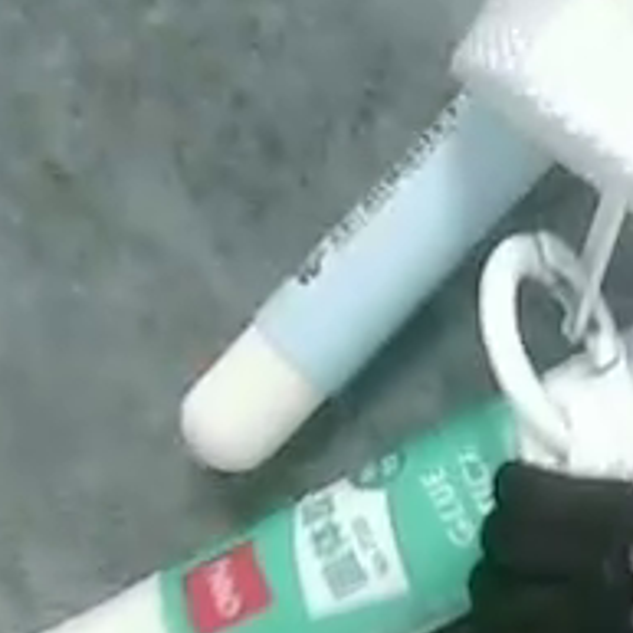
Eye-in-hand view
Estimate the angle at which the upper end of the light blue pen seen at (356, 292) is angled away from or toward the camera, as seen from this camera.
Toward the camera by 6°.
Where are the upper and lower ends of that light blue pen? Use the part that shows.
(512, 121) and (201, 460)
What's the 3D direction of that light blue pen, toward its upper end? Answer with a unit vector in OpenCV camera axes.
x=0.67, y=-0.73, z=-0.13
